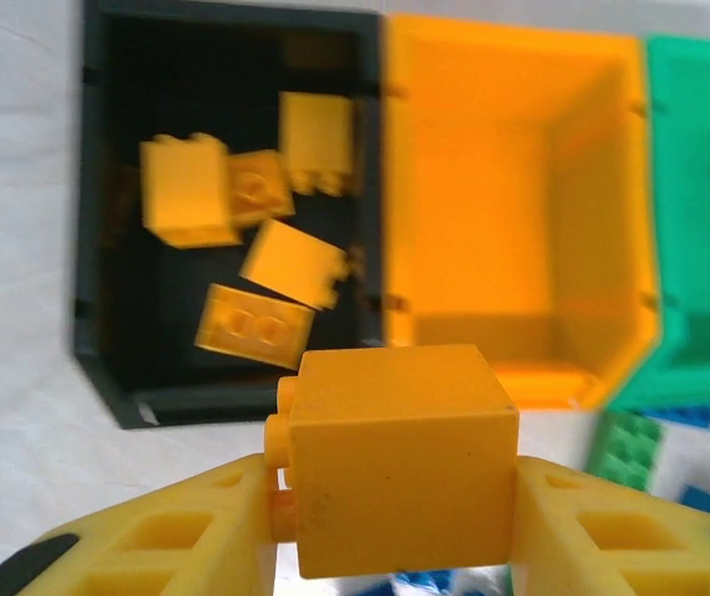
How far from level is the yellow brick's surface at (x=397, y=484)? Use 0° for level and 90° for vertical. 17°
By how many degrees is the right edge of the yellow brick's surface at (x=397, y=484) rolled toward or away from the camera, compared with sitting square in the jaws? 4° away
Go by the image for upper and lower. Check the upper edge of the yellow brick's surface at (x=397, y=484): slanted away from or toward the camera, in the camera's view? Toward
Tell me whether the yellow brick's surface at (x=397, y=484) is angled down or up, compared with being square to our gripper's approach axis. Up
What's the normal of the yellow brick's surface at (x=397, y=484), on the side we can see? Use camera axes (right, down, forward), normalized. (0.00, 0.26, -0.96)
